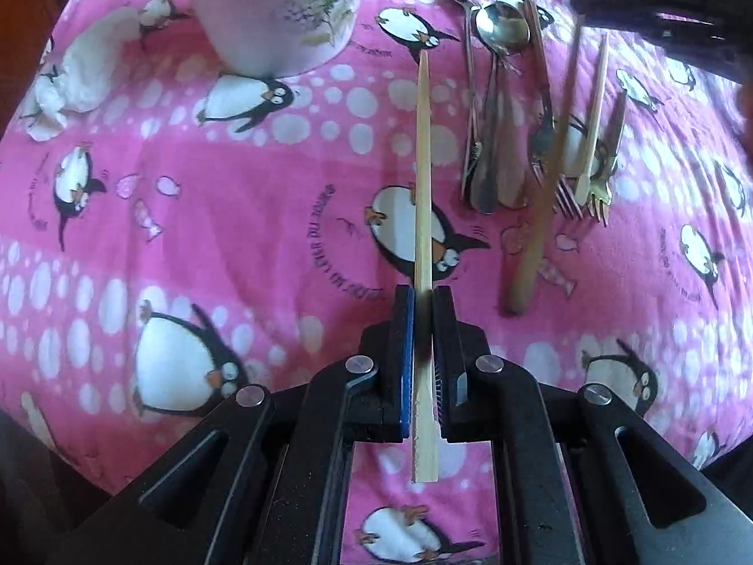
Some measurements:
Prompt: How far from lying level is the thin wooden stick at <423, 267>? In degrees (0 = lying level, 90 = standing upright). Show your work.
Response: Ends: upper <422, 50>; lower <423, 482>
Axis, lower to upper (right, down, forward): x=0.05, y=-0.95, z=0.30
Up: x=0.08, y=-0.23, z=-0.97
Result: 4 degrees

